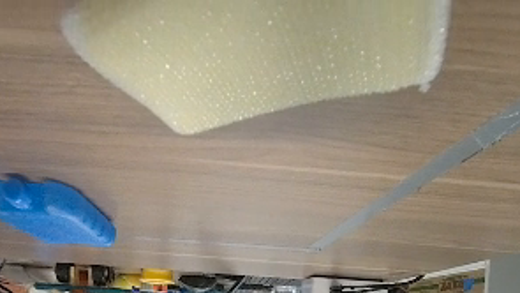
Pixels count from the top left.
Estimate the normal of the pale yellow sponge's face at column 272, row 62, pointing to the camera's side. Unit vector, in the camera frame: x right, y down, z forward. (-0.02, 0.89, -0.46)
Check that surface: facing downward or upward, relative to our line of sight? Down.
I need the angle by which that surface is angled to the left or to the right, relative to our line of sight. 0 degrees.
